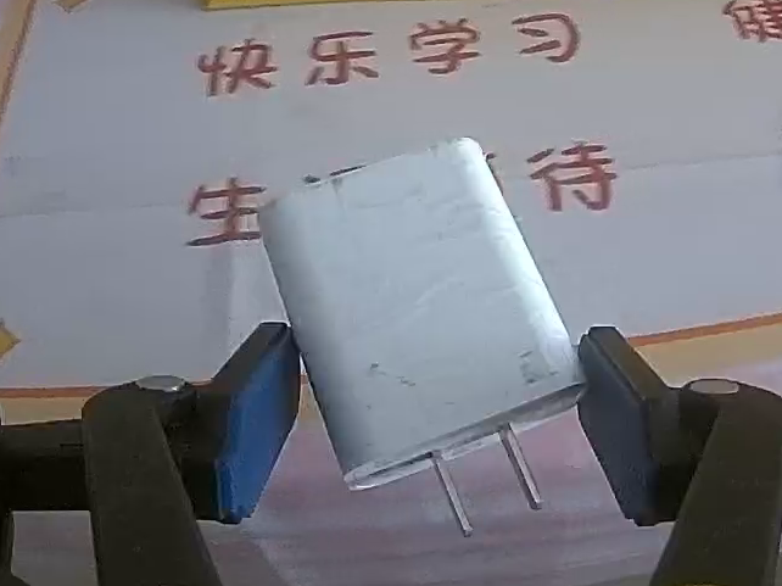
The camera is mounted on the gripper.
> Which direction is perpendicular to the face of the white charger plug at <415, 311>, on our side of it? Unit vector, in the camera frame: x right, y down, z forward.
[-0.04, -0.35, -0.94]
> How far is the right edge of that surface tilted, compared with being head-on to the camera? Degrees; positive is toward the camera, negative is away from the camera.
1
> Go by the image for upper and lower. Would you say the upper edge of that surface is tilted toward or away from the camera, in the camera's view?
Away.
